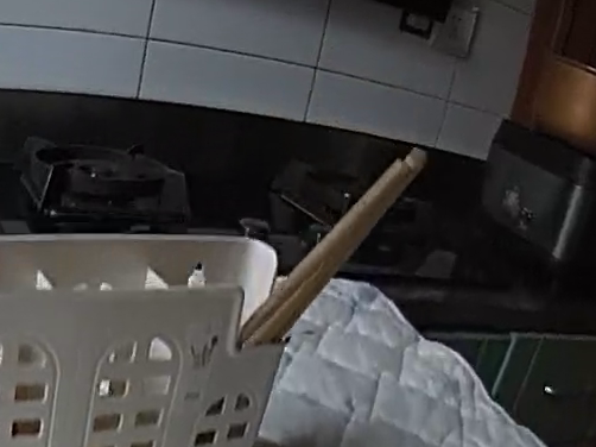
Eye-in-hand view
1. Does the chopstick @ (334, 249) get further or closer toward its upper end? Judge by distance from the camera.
closer
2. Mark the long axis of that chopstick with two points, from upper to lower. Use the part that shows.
(421, 149) and (246, 349)
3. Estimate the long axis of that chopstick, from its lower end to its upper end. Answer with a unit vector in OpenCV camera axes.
x=0.53, y=-0.66, z=-0.54
